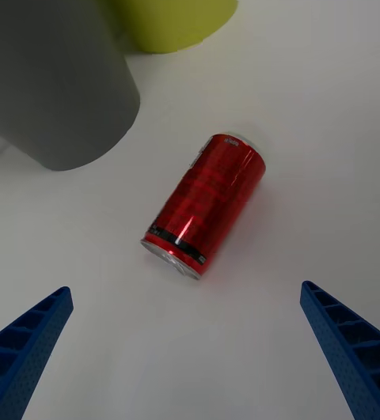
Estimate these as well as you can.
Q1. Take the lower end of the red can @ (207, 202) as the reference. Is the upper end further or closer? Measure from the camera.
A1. Further.

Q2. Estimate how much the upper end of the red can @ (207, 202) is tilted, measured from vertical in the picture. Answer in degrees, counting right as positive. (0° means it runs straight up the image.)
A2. 31

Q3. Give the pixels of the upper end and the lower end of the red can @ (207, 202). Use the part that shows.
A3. (246, 139) and (169, 265)

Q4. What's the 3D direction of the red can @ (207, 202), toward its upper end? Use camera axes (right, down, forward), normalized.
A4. (0.51, -0.82, 0.27)

